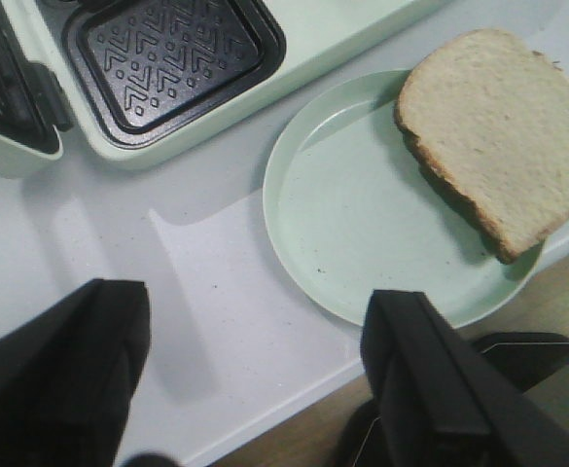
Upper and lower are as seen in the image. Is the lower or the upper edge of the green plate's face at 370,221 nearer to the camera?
Lower
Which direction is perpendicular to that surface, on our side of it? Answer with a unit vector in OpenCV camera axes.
x=-0.03, y=-0.21, z=-0.98
